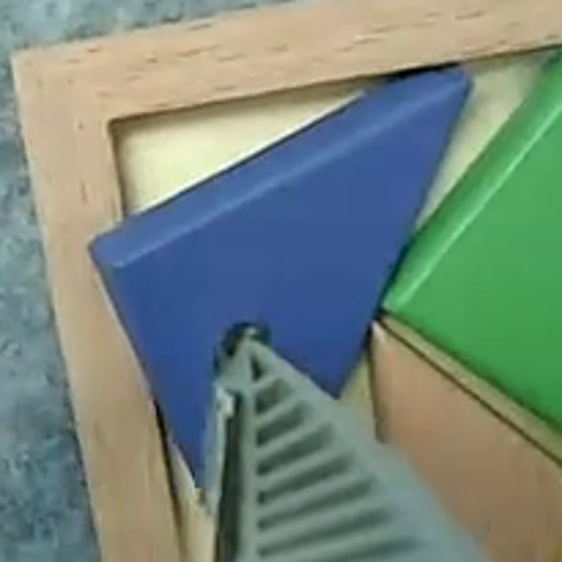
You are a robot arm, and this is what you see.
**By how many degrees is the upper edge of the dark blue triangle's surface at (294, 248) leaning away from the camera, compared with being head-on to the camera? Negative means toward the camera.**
-14

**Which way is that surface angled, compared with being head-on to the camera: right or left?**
Right.

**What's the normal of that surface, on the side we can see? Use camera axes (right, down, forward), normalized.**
[0.30, 0.25, -0.92]

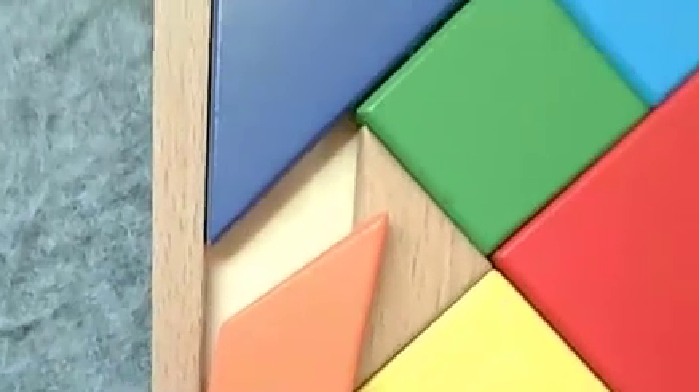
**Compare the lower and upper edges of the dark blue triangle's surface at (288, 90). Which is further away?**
Upper.

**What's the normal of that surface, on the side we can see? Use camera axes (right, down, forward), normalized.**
[0.08, -0.12, -0.99]

